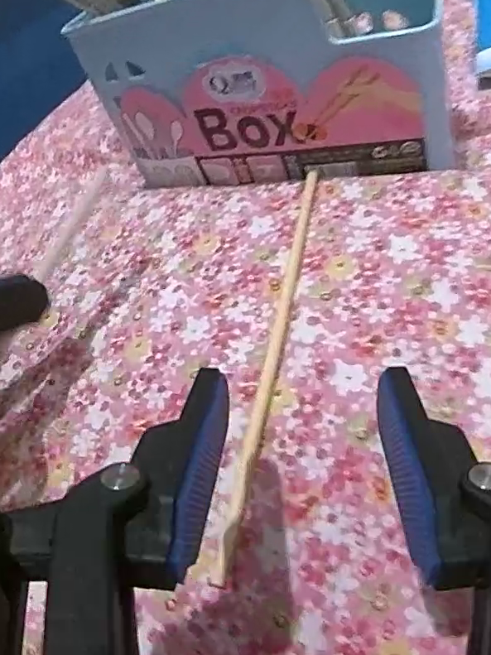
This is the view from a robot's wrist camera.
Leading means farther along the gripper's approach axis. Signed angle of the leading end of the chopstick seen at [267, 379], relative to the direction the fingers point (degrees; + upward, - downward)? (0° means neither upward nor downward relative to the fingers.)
32

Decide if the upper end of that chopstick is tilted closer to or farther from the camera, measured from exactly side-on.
farther

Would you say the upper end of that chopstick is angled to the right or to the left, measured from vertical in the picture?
right

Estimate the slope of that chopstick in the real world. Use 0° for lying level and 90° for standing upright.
1°

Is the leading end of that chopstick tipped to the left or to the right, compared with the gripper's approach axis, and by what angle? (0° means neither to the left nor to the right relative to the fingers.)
11° right

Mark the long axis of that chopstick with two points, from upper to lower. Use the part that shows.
[315, 170] and [219, 587]

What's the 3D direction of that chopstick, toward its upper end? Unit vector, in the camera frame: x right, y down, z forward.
x=0.23, y=-0.81, z=0.54

